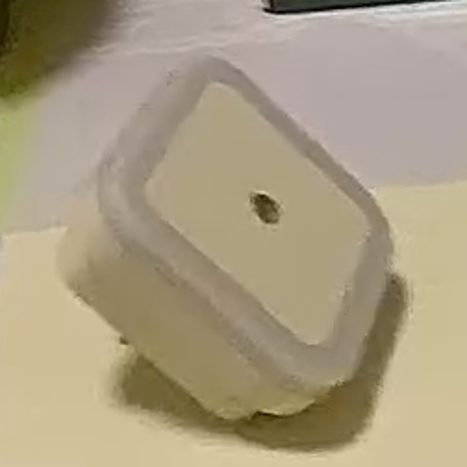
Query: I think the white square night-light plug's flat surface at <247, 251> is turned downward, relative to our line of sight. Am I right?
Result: Nope.
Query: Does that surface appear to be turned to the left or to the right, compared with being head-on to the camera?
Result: To the right.
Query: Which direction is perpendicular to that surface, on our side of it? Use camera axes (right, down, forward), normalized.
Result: (0.61, -0.50, -0.62)
